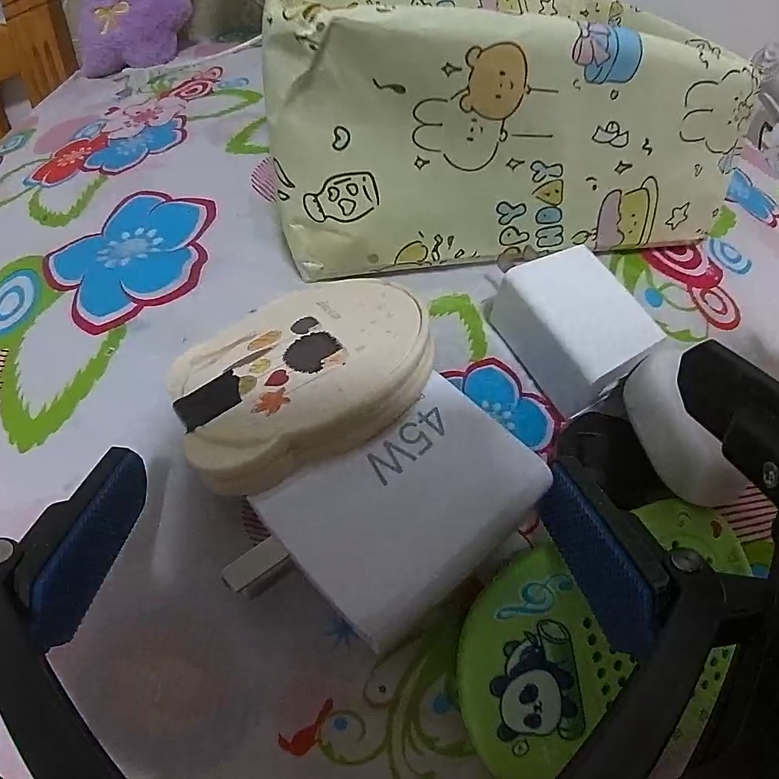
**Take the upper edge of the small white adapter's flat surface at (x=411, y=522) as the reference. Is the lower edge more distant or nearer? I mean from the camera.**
nearer

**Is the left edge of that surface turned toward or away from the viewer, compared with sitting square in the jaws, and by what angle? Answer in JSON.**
{"direction": "away", "degrees": 3}

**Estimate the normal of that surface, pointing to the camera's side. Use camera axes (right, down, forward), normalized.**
x=0.05, y=-0.54, z=-0.84

